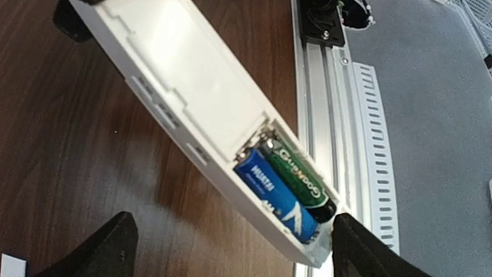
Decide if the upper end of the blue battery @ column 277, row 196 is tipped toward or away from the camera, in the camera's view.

toward the camera

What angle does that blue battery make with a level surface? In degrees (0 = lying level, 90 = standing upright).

26°

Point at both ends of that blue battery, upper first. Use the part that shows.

column 241, row 154 and column 313, row 237

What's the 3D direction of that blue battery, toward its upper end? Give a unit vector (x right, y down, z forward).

x=-0.60, y=-0.74, z=-0.32

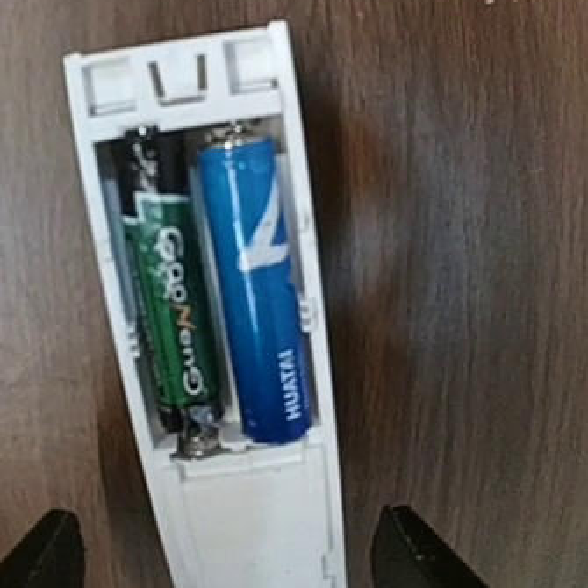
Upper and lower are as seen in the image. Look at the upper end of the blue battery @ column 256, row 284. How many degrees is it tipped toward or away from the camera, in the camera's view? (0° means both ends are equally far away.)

16° toward the camera

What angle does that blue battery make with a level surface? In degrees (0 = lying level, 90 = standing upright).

1°

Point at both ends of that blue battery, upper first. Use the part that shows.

column 231, row 125 and column 280, row 443

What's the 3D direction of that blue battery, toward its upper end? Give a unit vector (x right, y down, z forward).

x=-0.13, y=-0.95, z=-0.28

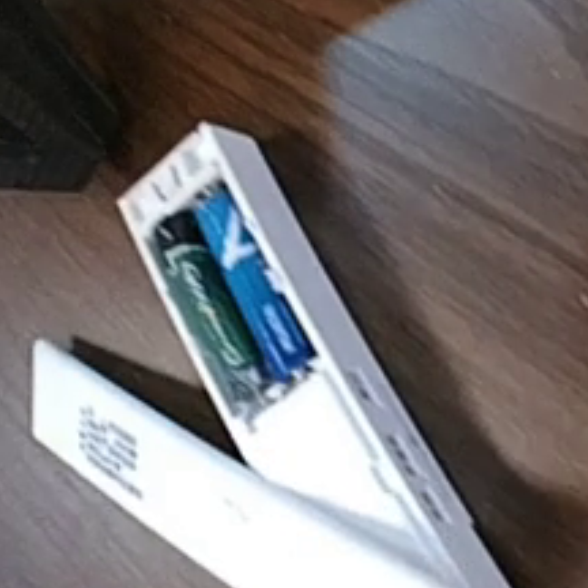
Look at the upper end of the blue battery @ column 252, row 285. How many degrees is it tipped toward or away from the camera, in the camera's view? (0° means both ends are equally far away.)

22° away from the camera

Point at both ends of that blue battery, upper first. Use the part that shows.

column 206, row 195 and column 300, row 373

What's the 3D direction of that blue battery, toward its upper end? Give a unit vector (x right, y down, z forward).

x=-0.46, y=-0.82, z=0.34

